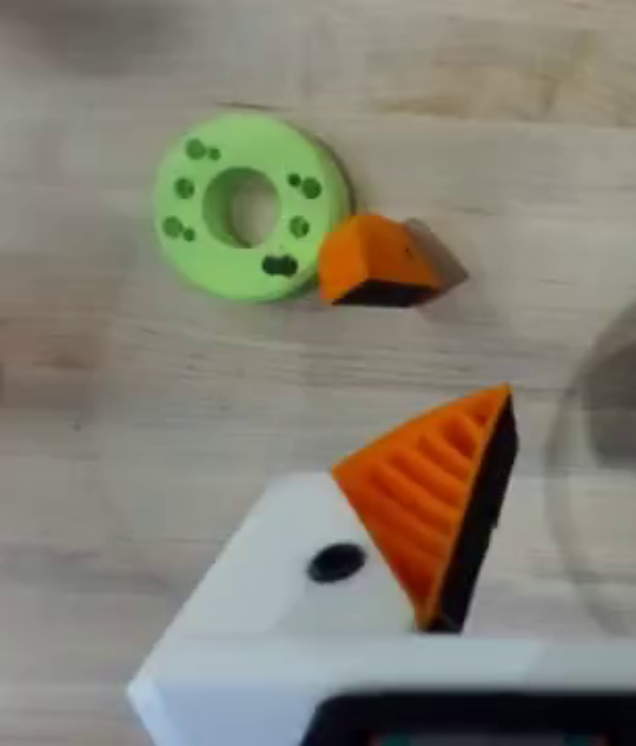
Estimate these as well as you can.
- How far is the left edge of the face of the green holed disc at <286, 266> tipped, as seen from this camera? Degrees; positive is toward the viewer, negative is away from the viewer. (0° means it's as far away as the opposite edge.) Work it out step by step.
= Normal (right, down, forward): [-0.42, 0.07, -0.91]
Result: -26
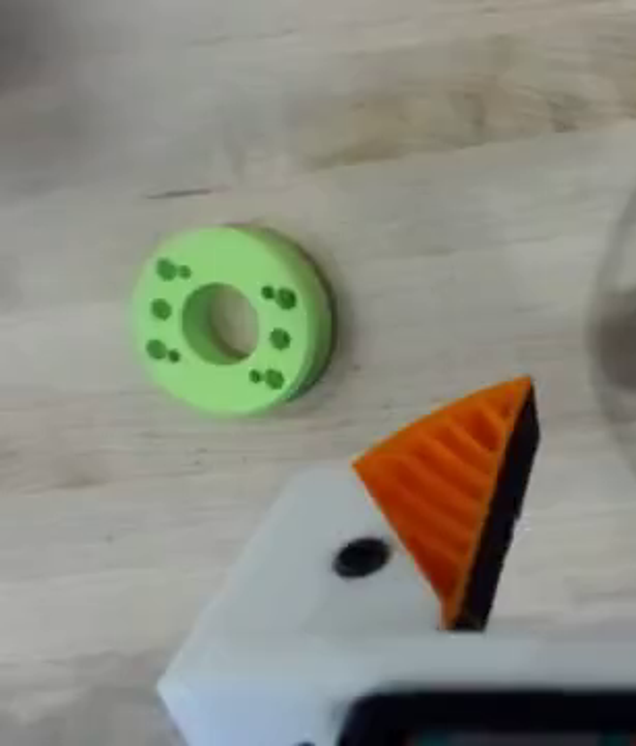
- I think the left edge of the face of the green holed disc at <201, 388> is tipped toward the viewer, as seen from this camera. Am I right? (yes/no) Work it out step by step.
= Normal (right, down, forward): [-0.46, 0.17, -0.87]
Result: No.
